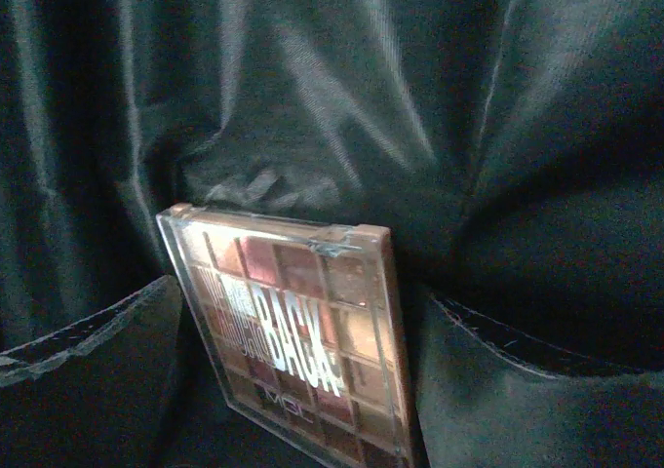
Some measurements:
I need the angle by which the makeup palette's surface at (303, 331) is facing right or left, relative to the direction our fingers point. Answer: 38 degrees left
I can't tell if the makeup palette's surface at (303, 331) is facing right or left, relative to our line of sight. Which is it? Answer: left
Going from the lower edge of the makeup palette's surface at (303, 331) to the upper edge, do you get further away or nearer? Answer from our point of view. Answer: nearer
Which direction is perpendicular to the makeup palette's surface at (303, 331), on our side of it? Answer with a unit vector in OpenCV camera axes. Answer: [-0.52, 0.40, -0.76]
